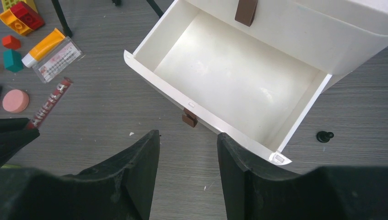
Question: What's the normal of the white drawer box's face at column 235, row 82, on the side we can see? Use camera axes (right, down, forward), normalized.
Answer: x=-0.17, y=-0.21, z=-0.96

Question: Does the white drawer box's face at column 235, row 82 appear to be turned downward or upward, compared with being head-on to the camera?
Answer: upward

